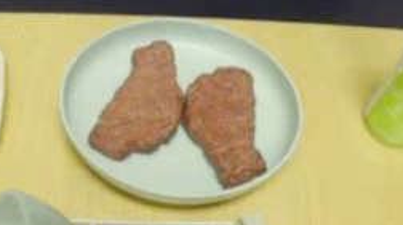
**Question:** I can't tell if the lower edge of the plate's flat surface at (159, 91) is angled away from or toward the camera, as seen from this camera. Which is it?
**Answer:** Toward the camera.

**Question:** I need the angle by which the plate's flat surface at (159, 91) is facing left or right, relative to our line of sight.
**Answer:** Right by 6 degrees.

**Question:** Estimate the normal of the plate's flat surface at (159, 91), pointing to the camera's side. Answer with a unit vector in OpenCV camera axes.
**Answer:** [0.13, -0.67, -0.73]

